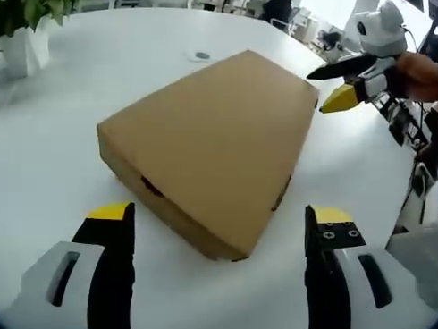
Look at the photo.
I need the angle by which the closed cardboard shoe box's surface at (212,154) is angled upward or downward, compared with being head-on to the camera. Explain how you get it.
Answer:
Normal (right, down, forward): x=0.24, y=-0.52, z=-0.82
Result: 35 degrees up
